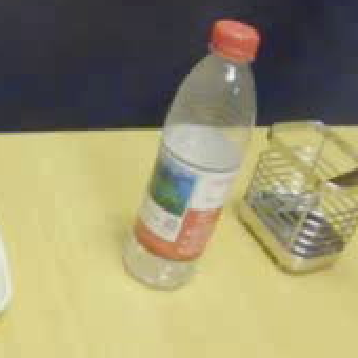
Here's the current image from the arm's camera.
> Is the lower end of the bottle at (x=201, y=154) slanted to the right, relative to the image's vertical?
no
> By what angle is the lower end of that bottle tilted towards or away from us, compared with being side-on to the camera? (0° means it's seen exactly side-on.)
23° away from us
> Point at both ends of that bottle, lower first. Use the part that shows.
(x=152, y=286) and (x=235, y=20)
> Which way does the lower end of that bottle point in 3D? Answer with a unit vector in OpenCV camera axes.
x=-0.27, y=0.87, z=0.41
